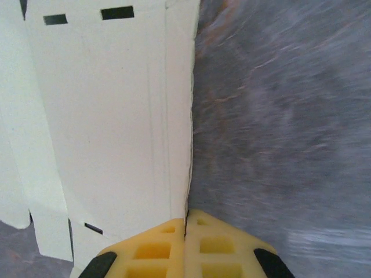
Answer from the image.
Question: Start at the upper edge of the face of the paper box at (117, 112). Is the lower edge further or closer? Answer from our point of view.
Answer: Further

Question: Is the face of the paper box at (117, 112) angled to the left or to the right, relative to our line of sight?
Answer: Left

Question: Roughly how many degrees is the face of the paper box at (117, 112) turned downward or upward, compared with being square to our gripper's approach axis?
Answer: 12 deg up

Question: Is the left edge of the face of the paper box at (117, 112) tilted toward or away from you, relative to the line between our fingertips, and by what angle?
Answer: 21 deg away

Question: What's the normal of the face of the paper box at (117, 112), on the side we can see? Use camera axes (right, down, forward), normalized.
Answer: x=-0.36, y=0.23, z=-0.90

